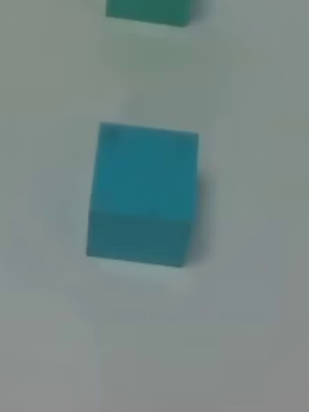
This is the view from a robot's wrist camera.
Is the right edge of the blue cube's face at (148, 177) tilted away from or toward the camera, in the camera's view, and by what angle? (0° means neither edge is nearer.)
6 degrees away

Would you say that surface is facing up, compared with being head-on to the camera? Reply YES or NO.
YES

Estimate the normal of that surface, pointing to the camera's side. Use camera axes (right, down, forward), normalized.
(0.09, -0.47, -0.88)

